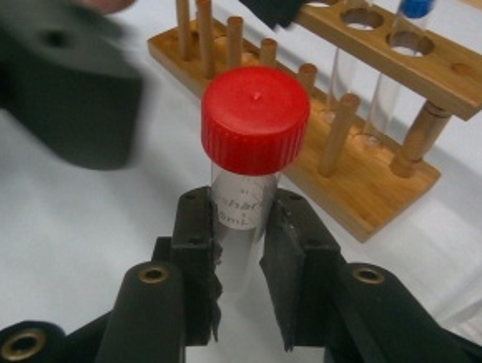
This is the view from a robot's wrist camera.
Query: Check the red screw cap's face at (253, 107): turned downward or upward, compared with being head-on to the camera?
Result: Up
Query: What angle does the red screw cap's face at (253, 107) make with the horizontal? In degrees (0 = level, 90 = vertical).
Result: 5 degrees
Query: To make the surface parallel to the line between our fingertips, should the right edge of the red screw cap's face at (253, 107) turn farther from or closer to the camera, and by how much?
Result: Turn it farther from the camera by 4 degrees
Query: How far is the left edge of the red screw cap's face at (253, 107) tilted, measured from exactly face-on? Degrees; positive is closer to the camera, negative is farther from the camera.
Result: 4
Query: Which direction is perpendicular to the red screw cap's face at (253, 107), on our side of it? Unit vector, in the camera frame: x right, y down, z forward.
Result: (0.03, -0.55, -0.84)
